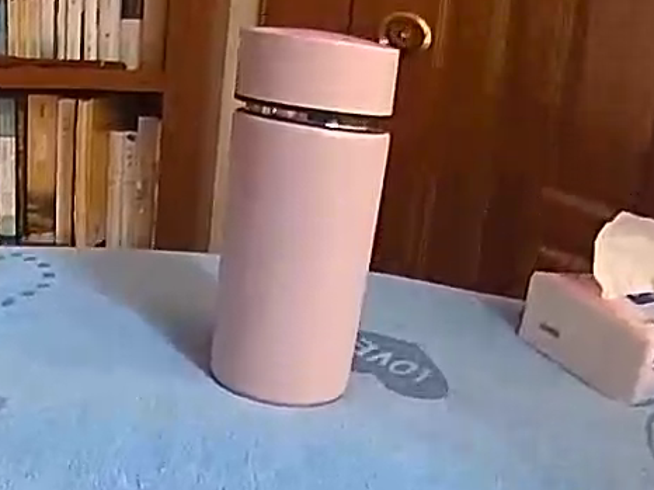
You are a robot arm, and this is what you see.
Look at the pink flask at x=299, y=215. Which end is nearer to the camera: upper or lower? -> The upper end.
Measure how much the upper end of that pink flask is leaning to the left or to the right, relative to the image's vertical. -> To the right by 8°.
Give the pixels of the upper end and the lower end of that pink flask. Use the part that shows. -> x=323, y=31 and x=271, y=402
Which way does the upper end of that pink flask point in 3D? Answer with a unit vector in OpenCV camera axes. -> x=0.17, y=-0.95, z=-0.26
